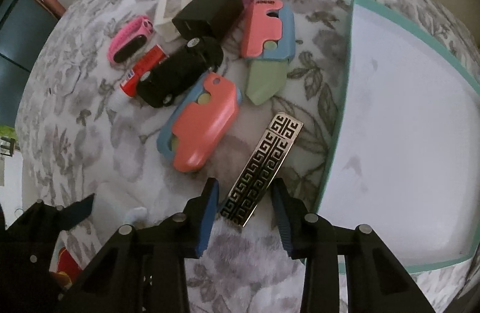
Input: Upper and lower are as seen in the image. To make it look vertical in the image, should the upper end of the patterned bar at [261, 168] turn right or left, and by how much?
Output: Turn it left by 30 deg.
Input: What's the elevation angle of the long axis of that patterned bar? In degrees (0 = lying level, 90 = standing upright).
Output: 0 deg.
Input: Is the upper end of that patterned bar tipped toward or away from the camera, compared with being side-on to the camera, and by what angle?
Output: 0 deg.
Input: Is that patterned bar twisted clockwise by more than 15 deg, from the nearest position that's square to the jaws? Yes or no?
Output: Yes.
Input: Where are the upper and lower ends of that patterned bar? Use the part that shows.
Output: [290, 115] and [229, 220]
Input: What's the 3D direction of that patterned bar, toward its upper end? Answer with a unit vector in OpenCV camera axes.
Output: (0.51, -0.86, 0.00)
